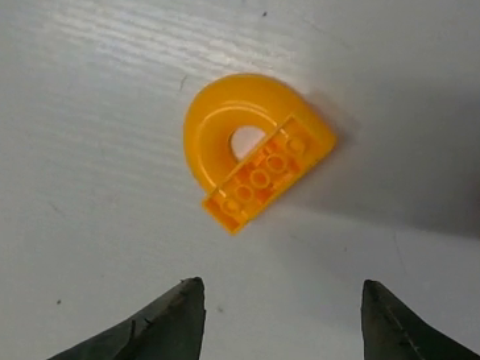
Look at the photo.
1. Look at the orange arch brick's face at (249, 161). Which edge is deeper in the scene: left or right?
The left edge
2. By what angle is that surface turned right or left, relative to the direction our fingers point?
Left by 20 deg
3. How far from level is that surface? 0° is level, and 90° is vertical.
10 deg
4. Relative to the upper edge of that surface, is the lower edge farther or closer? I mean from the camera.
Farther
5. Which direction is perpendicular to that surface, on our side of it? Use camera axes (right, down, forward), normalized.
x=-0.41, y=0.33, z=-0.85
